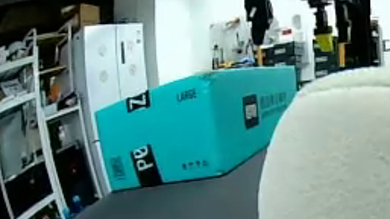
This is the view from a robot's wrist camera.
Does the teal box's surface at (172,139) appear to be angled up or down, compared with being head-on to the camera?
down
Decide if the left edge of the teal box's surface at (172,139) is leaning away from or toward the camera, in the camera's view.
away
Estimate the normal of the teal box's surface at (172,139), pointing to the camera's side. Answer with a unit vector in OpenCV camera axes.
(-0.55, 0.16, -0.82)
